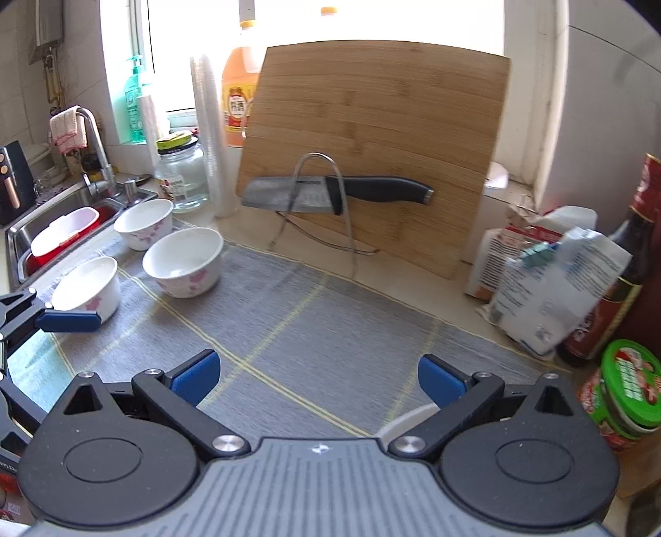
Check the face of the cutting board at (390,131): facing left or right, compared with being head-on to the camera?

Left

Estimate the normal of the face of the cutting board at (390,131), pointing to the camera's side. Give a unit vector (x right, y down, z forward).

[-0.56, 0.17, -0.81]

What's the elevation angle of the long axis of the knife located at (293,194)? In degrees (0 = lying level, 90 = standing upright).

12 degrees

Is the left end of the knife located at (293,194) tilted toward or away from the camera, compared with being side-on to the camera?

Away from the camera

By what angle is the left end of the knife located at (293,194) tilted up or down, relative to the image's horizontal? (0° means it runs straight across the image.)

2 degrees up

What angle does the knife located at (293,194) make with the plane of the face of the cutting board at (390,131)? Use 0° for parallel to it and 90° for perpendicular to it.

3 degrees

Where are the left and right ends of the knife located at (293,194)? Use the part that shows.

(241,194) and (344,197)

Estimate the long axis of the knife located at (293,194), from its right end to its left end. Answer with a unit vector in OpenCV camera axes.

[-0.79, -0.19, 0.58]

